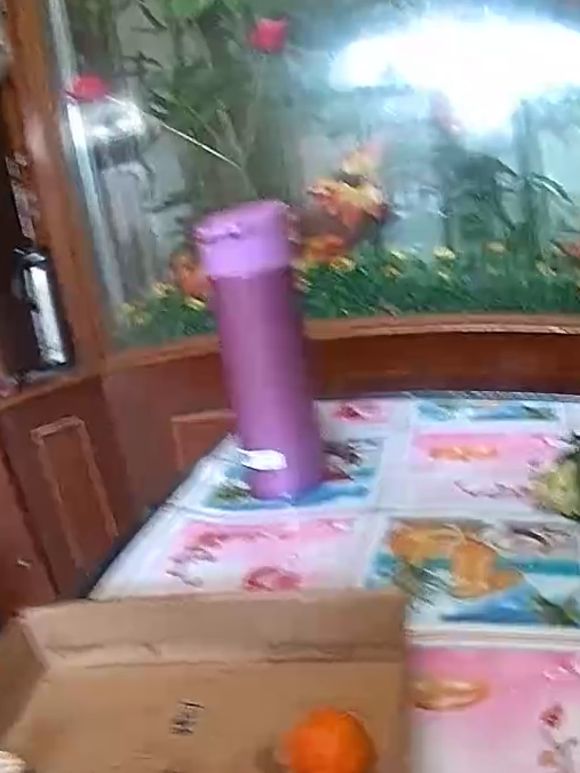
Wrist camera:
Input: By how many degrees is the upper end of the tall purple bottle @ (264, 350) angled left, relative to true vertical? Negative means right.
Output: 1
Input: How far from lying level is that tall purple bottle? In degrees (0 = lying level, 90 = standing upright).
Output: 89°
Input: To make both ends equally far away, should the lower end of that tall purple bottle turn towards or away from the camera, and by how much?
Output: turn it 10° towards the camera
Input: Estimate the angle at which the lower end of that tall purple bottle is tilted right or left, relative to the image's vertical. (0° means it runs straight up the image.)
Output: 10° right
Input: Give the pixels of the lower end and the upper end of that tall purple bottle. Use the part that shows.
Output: (290, 497) and (239, 205)
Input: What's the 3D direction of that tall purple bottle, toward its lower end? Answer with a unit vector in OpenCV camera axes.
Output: [0.15, 0.96, 0.22]
